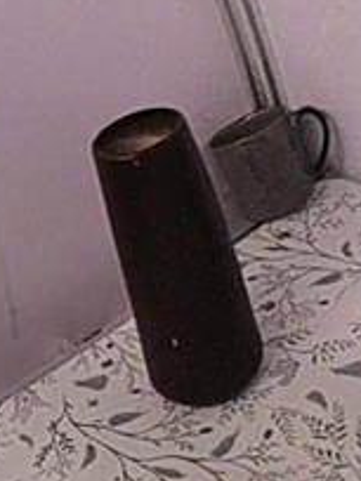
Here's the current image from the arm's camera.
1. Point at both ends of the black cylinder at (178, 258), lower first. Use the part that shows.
(218, 402) and (127, 117)
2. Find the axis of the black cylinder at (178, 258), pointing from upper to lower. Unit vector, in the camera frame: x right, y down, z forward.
x=0.28, y=0.84, z=0.47
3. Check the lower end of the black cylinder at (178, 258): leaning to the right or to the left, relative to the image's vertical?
right
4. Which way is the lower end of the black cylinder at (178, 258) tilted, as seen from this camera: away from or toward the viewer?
away
